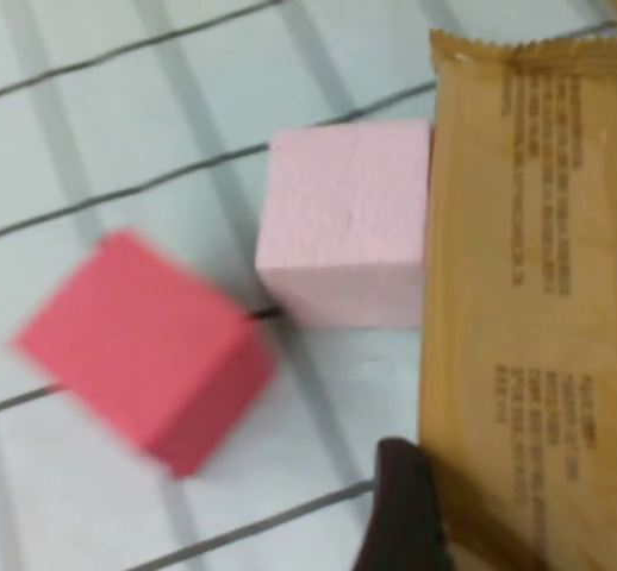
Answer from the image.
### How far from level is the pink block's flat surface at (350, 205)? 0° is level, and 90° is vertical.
3 deg

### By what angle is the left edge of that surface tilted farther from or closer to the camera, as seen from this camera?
2 deg farther

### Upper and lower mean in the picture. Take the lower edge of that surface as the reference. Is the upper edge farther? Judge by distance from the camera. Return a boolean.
True

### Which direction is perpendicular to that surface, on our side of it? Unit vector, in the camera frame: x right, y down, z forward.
[-0.08, -0.42, -0.90]

